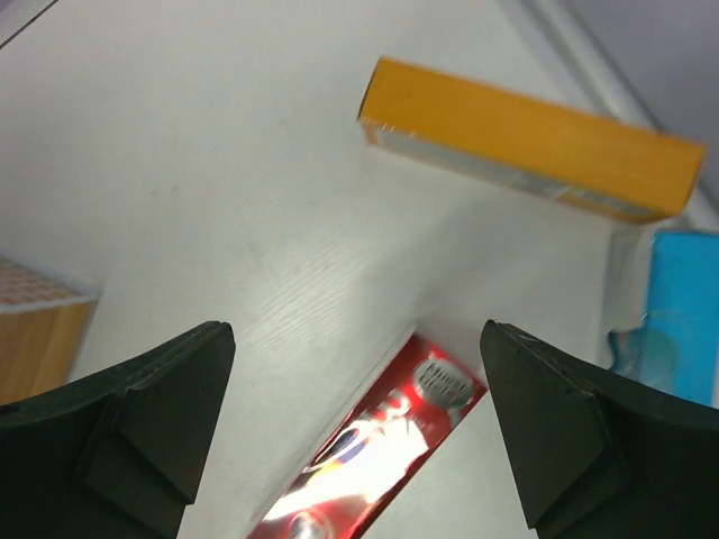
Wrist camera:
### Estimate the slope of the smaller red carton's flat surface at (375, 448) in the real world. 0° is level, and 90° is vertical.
1°.

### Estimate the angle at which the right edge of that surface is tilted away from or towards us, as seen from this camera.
Towards us by 5°.

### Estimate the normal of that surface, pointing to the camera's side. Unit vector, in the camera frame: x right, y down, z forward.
[-0.12, 0.03, -0.99]

